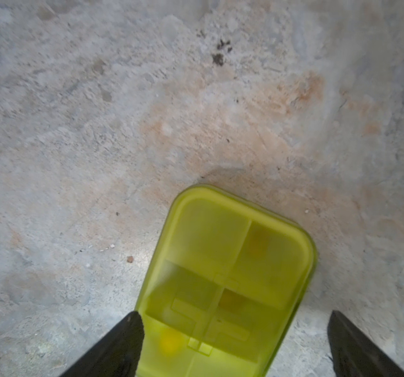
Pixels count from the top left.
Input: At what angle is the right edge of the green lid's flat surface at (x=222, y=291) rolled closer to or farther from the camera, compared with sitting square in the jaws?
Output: Closer by 2 deg.
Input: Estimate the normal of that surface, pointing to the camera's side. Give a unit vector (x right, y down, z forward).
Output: (-0.17, 0.04, -0.98)
